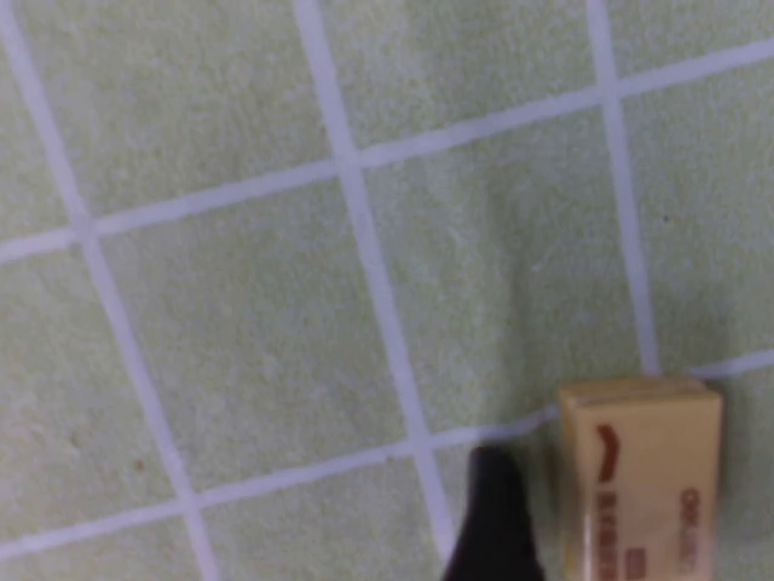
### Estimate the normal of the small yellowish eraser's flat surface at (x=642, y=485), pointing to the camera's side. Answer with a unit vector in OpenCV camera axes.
(0.03, 0.20, -0.98)

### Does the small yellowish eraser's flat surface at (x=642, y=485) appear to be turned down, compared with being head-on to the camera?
Yes.

